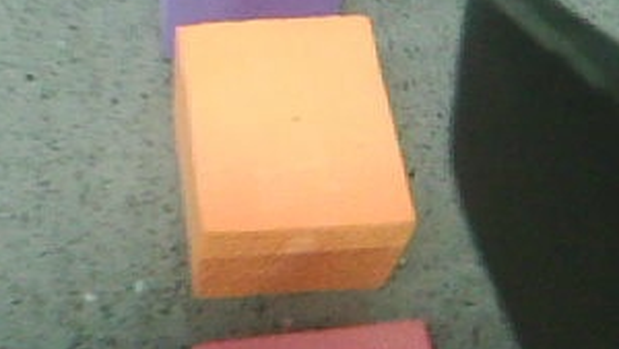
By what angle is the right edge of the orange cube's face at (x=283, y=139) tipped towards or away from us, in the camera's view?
Away by 6°
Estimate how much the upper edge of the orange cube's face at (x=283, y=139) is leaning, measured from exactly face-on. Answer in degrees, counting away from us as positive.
24
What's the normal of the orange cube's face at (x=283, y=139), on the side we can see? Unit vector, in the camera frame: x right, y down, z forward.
[0.11, -0.38, -0.92]
